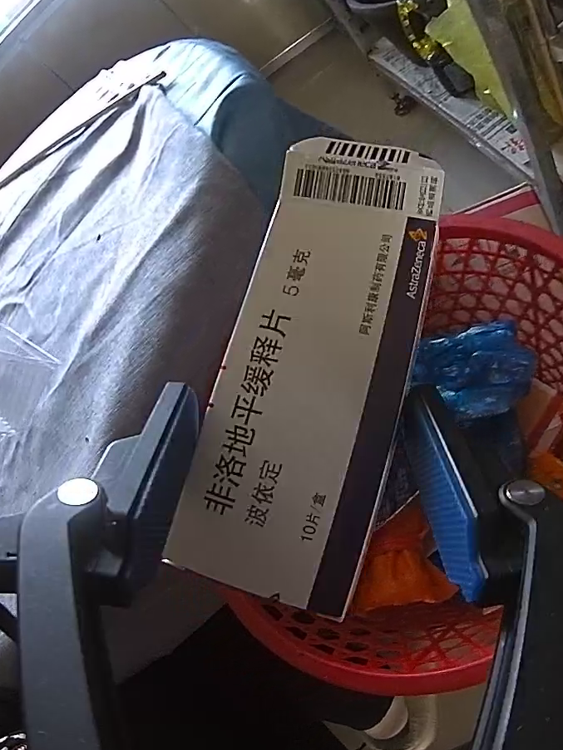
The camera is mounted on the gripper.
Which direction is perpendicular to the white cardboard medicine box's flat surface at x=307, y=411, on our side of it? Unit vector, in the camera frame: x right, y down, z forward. [-0.19, -0.23, -0.95]
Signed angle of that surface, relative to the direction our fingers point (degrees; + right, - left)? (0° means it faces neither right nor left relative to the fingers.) -13
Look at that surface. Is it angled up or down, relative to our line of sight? Up.
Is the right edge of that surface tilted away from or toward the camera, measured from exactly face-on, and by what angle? Toward the camera by 9°.
